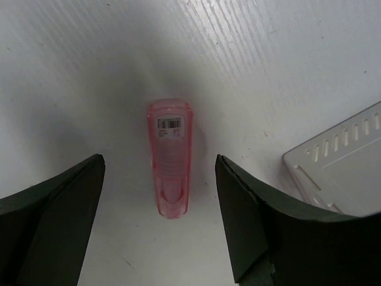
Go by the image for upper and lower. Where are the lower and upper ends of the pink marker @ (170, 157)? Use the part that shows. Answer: (171, 218) and (170, 99)
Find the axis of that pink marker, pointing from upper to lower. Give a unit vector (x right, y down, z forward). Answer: (-0.02, 0.88, 0.48)
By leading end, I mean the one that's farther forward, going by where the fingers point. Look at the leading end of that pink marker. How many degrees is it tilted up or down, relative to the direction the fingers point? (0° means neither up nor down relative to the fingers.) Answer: 65° up
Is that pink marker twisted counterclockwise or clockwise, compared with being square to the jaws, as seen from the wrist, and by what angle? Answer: 1° counterclockwise
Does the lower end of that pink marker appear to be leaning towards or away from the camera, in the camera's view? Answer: away from the camera
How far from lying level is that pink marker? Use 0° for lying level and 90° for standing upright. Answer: 2°
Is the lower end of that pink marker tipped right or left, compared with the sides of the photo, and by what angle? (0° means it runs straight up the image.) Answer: 1° right
